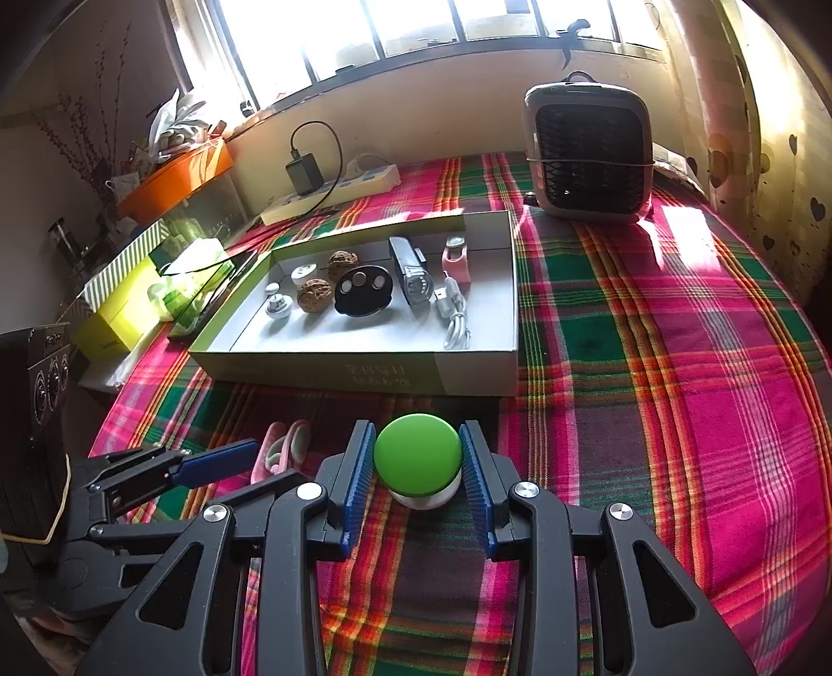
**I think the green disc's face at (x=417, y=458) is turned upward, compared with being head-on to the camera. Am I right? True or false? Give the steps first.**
Normal (right, down, forward): [-0.17, -0.62, -0.76]
Result: True.

